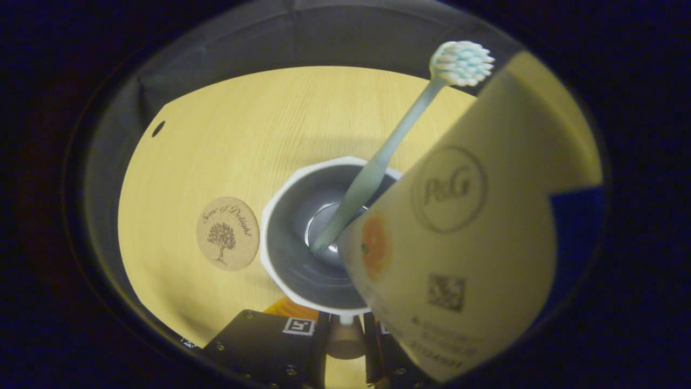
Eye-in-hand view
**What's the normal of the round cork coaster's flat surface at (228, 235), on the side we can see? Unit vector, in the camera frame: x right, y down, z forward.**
(0.05, -0.25, -0.97)

